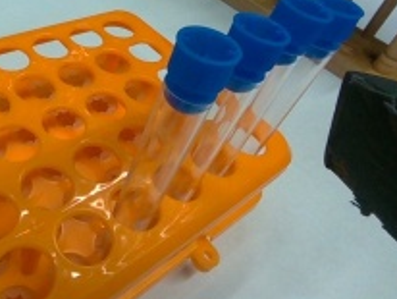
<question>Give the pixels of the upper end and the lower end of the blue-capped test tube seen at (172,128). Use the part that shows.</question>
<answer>(217,31) and (127,226)</answer>
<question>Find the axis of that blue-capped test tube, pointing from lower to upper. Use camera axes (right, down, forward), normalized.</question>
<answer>(0.35, -0.62, -0.70)</answer>
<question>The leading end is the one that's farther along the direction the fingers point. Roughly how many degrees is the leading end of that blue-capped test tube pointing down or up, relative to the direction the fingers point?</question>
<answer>67 degrees down</answer>
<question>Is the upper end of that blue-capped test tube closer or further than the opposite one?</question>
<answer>closer</answer>
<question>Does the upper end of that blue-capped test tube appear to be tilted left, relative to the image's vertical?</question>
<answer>no</answer>
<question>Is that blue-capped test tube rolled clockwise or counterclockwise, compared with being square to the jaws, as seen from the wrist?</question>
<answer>clockwise</answer>
